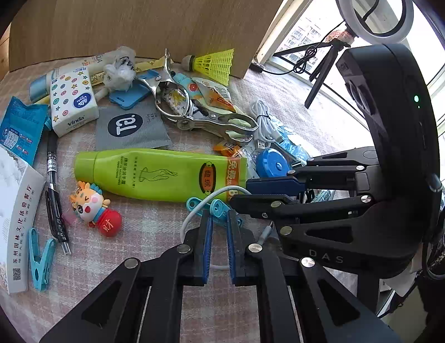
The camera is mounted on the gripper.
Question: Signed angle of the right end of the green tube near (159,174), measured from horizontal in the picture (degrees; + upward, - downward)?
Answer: -1

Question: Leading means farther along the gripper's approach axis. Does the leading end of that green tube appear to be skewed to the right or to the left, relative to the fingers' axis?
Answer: to the right

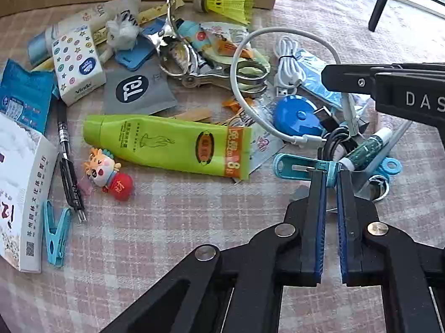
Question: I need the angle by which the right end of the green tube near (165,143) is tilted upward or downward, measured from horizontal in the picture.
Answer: 11° downward

